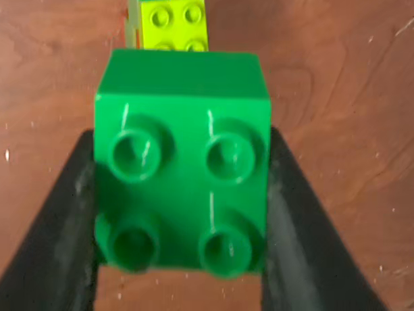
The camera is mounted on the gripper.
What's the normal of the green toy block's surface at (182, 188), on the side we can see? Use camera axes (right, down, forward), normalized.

x=0.02, y=0.47, z=-0.88

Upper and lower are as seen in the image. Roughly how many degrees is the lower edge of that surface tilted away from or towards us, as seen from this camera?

31° away

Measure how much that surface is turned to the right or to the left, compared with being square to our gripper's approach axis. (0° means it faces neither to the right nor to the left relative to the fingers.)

1° left

